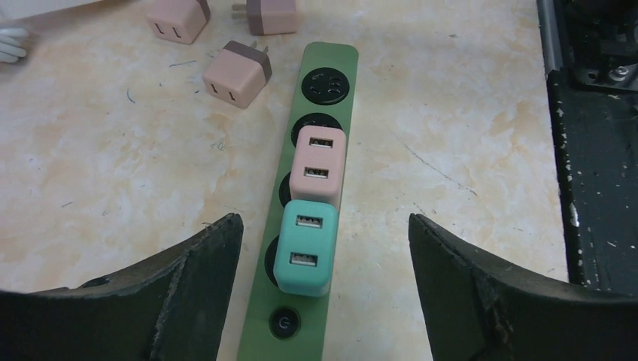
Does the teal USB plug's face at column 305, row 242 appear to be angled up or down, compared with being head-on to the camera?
Up.
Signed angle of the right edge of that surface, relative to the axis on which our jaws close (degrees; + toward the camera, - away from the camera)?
-2
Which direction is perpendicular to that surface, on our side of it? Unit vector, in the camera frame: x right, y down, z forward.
(0.02, -0.41, -0.91)
